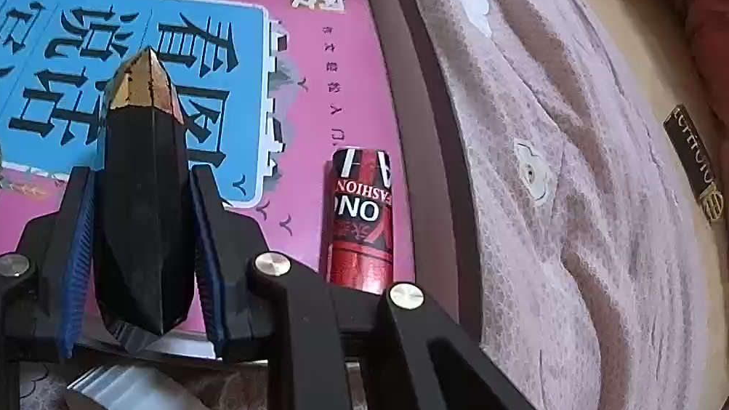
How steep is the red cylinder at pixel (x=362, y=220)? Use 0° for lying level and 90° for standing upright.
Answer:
0 degrees
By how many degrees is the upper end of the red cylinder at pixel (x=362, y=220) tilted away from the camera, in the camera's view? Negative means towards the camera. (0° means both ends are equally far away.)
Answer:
24
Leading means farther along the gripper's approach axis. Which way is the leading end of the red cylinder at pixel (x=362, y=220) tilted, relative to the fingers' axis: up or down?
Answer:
Up
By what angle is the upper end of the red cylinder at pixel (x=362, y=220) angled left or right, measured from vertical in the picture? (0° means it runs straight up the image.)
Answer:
2 degrees right
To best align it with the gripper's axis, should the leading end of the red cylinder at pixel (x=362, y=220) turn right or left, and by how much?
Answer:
Turn it 18 degrees left
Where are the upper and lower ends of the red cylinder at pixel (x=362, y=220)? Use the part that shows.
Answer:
(x=363, y=146) and (x=357, y=294)
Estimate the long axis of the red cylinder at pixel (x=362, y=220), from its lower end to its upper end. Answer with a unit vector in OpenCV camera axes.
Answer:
(-0.01, -0.90, 0.43)
